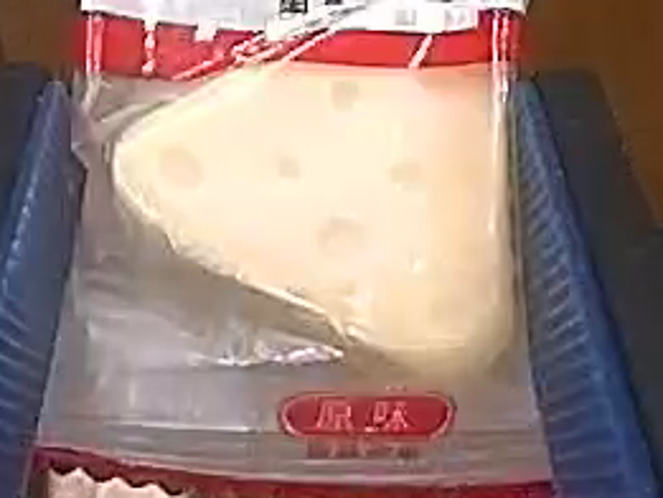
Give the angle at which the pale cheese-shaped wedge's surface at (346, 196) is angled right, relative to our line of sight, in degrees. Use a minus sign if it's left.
0
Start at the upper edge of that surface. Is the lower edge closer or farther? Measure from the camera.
closer
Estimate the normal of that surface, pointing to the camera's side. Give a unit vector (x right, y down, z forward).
[-0.01, -0.29, -0.96]
